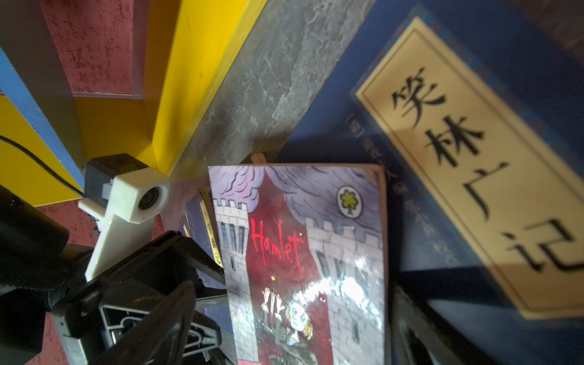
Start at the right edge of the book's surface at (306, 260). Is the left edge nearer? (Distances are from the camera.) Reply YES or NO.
NO
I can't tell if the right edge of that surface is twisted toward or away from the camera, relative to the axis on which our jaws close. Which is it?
toward
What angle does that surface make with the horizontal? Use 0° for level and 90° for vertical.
9 degrees
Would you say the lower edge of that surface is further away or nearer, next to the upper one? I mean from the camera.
further away
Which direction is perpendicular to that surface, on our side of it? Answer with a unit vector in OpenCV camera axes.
[-0.63, 0.18, -0.75]
